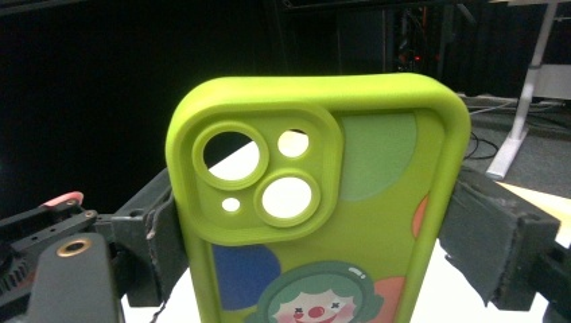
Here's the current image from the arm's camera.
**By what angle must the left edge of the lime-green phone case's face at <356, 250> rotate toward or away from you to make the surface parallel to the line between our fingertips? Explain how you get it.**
Normal (right, down, forward): [0.10, 0.41, -0.90]
Line between the fingertips: [1.00, 0.01, 0.01]
Result: Turn it away from me by 5°.

